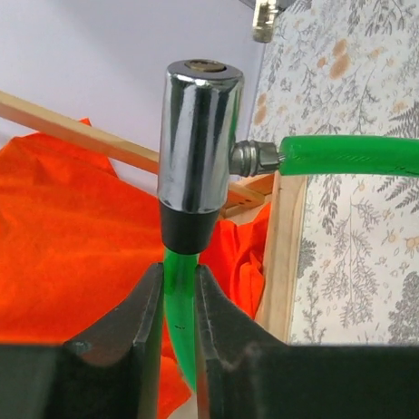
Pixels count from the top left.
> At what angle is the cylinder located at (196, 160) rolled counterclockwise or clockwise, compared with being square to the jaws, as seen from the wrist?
4° CW
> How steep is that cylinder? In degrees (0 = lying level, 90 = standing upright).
24°
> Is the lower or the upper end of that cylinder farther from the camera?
Lower
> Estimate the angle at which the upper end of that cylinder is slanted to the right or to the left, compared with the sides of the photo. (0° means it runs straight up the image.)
6° right
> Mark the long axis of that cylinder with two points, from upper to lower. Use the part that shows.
(206, 60) and (186, 254)
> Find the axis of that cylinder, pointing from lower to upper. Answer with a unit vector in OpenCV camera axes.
(0.11, -0.82, -0.56)
